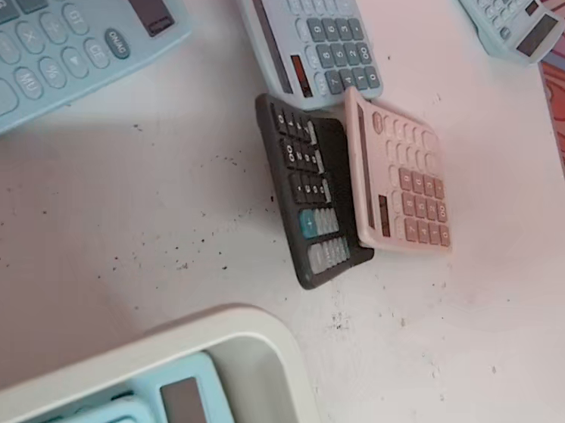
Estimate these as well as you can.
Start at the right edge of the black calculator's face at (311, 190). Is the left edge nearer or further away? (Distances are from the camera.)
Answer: nearer
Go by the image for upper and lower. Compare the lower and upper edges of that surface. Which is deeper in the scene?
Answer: upper
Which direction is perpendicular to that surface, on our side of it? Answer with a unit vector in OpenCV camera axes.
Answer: [0.89, -0.26, -0.38]
